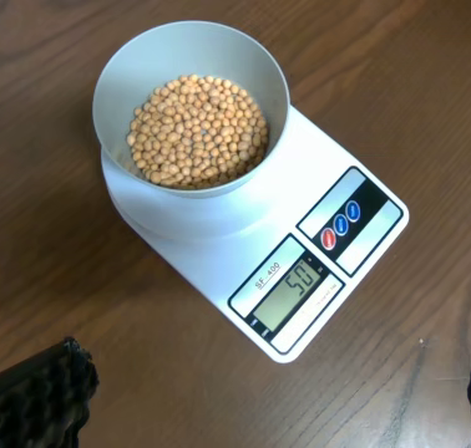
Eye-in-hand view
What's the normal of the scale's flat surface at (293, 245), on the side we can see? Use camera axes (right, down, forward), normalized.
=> (0.03, -0.20, -0.98)
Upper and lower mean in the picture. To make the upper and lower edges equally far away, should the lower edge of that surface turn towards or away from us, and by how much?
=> Turn it 9 deg away from us.
